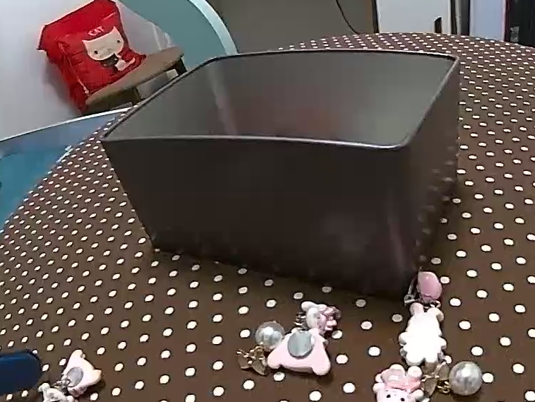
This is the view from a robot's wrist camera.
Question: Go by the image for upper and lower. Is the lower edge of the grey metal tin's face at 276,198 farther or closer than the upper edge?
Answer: Farther.

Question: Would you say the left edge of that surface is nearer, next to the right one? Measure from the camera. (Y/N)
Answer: N

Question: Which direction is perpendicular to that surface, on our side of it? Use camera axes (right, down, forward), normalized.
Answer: [-0.48, 0.60, -0.64]

